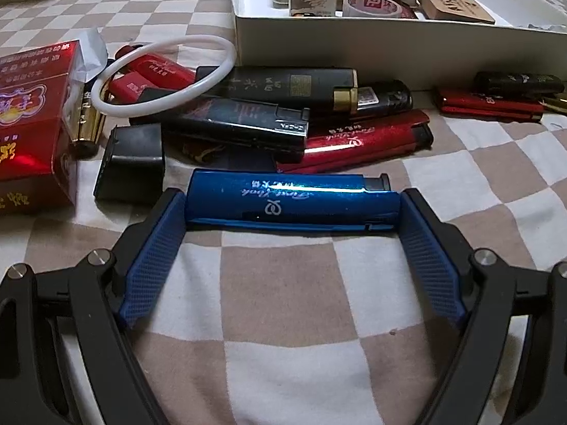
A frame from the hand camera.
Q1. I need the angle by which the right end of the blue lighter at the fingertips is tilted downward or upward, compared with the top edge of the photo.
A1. 1° down

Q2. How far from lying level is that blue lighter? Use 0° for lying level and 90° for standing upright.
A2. 4°

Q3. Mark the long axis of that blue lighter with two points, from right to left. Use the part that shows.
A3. 399,201 and 186,198

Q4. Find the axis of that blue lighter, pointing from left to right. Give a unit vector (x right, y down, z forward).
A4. (1.00, 0.02, -0.02)

